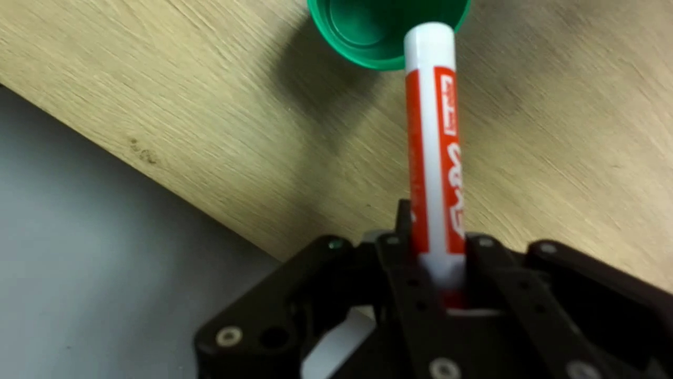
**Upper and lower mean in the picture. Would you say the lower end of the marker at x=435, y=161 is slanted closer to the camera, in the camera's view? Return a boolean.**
True

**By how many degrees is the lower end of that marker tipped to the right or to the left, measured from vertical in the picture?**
3° right.

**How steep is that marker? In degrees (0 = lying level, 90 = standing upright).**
25°.

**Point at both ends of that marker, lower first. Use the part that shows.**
x=442, y=295 and x=428, y=22

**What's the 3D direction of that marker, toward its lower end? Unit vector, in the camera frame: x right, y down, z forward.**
(0.02, 0.99, -0.12)

